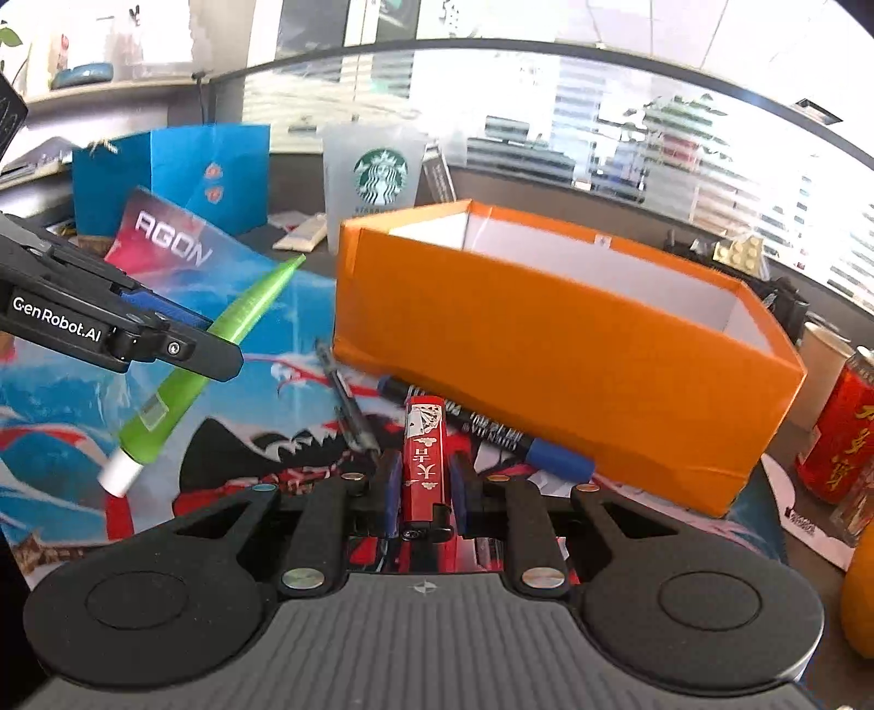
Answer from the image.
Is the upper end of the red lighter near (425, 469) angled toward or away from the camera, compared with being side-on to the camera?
Away

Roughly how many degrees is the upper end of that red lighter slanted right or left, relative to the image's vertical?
0°

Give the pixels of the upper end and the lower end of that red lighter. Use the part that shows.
(425, 396) and (425, 542)

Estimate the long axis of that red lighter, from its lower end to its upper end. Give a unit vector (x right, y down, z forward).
x=-0.02, y=-0.53, z=0.85

